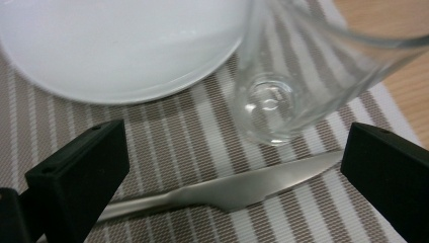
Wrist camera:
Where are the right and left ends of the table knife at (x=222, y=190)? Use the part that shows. (x=346, y=163) and (x=95, y=217)
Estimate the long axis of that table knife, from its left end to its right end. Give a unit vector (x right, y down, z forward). [0.98, -0.18, 0.10]
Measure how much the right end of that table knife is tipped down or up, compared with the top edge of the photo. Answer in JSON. {"direction": "up", "degrees": 12}
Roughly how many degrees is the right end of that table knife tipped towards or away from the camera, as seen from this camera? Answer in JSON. {"direction": "away", "degrees": 6}
